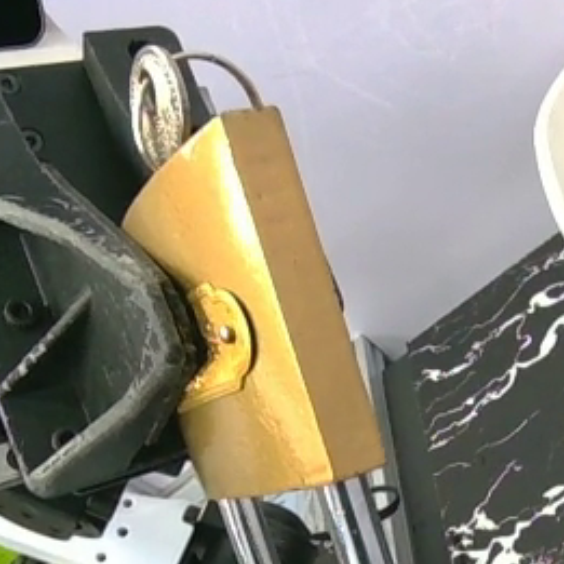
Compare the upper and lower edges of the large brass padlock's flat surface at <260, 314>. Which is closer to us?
The upper edge.

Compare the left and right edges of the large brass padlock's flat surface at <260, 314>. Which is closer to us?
The right edge.

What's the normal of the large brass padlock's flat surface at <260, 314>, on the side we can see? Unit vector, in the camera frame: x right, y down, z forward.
(-0.85, 0.21, -0.48)

